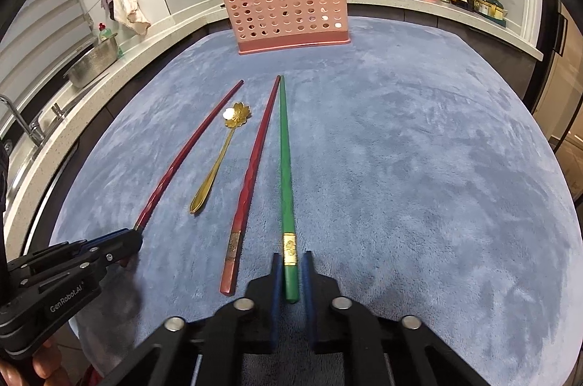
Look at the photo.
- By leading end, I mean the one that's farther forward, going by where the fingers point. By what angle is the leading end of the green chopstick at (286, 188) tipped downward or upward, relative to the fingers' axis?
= 43 degrees upward.
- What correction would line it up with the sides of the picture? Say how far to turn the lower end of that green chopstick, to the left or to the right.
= Turn it 3 degrees to the left.
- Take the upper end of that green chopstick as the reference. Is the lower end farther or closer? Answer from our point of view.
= Closer.
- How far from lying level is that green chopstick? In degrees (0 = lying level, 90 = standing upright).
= 1 degree.
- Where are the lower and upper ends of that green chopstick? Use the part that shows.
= (292, 303) and (282, 75)
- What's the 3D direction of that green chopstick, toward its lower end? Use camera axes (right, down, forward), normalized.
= x=0.05, y=0.82, z=-0.58
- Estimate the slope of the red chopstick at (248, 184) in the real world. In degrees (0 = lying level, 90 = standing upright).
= 2 degrees.
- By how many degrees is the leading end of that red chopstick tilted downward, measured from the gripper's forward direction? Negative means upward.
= -44
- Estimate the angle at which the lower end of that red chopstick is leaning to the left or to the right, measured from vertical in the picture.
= 14 degrees to the left.
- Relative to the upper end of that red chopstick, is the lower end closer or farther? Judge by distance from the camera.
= Closer.
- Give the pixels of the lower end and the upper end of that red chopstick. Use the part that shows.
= (226, 295) and (279, 75)
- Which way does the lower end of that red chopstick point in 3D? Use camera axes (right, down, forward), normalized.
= x=-0.09, y=0.82, z=-0.56
